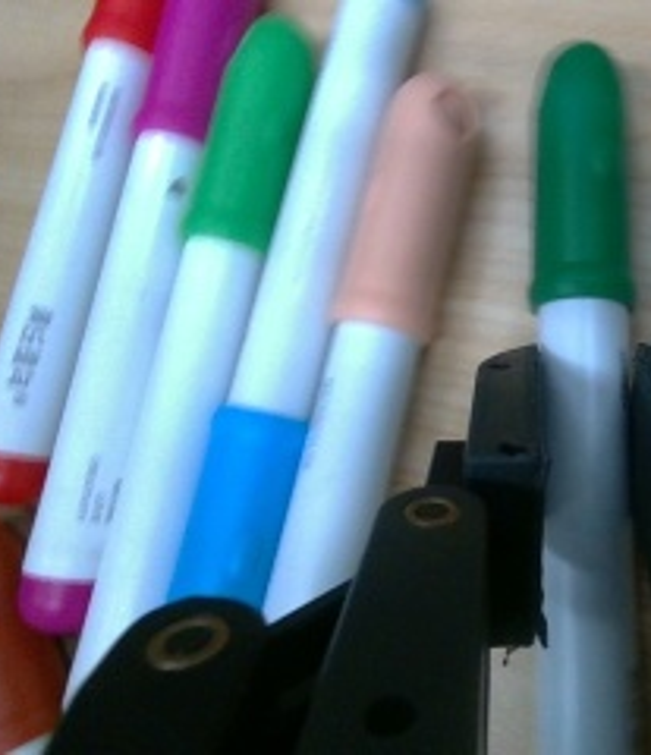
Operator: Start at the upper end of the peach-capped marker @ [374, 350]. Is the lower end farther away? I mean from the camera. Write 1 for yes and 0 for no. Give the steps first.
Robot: Ends: lower [303, 624]; upper [445, 80]
Axis, upper to lower (right, down, forward): (-0.25, 0.97, -0.07)
Result: 0
